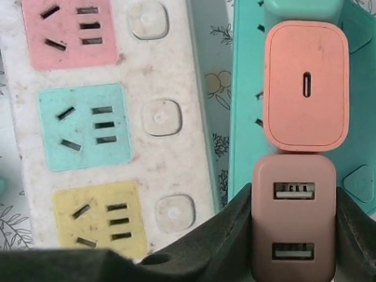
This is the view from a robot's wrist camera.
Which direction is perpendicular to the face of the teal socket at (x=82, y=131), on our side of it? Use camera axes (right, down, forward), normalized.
x=-0.12, y=0.02, z=-0.99
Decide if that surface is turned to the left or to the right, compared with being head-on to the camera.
left
